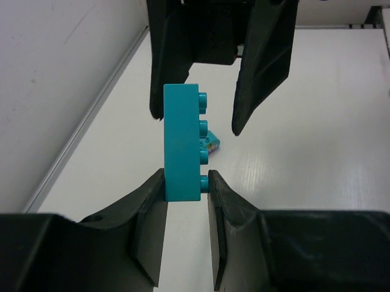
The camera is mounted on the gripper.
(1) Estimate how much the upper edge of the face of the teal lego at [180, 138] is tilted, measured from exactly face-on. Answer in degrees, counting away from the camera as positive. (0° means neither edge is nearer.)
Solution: 8
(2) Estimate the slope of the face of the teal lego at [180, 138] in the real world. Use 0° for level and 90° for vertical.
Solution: 30°
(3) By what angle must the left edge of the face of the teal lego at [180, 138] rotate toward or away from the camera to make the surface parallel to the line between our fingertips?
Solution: turn it 1° toward the camera
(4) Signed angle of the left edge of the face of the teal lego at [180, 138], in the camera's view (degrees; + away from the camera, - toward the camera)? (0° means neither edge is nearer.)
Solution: 5
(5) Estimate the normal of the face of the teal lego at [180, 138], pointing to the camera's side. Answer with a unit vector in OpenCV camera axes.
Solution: x=-0.03, y=-0.10, z=-0.99
